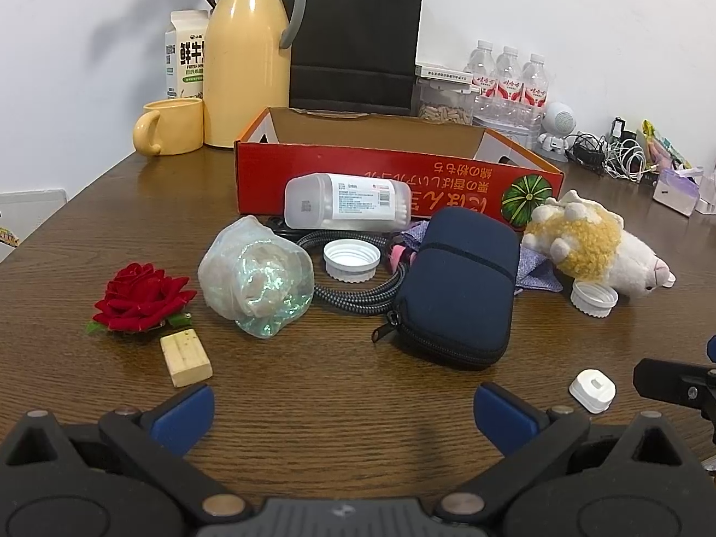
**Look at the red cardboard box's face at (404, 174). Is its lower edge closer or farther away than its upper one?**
Farther away.

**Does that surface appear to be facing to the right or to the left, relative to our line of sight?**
To the right.

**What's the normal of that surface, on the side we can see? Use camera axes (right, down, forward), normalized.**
[0.08, 0.55, -0.83]

